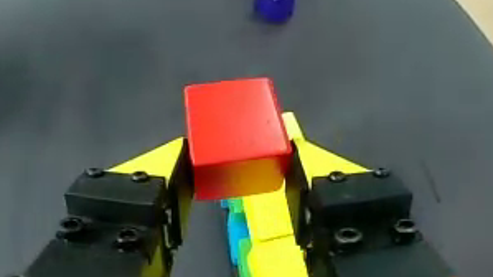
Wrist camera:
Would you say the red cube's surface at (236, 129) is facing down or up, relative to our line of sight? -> Up.
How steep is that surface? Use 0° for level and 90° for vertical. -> 3°.
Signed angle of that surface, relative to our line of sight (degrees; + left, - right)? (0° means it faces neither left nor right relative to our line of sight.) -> -1
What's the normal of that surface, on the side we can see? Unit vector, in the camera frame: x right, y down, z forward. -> x=0.03, y=-0.52, z=-0.86
